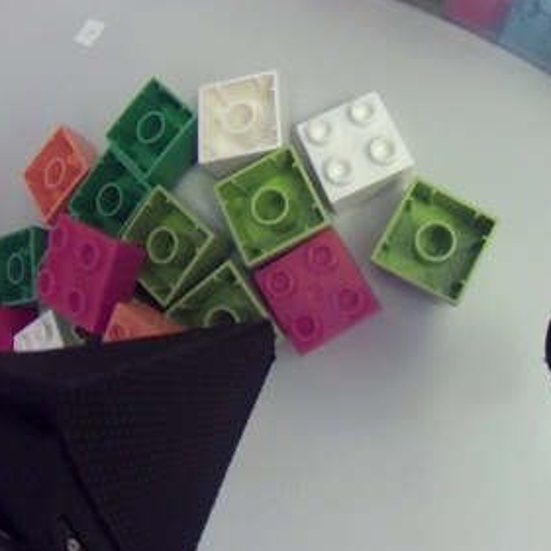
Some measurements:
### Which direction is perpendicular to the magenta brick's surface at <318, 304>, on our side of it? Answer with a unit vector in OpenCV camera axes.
(-0.28, -0.07, -0.96)

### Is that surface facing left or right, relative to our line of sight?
left

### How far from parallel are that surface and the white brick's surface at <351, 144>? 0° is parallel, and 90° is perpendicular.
2 degrees

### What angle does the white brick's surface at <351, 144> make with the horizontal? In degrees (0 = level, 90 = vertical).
1 degree

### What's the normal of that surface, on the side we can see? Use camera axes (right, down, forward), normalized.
(-0.25, -0.07, -0.97)

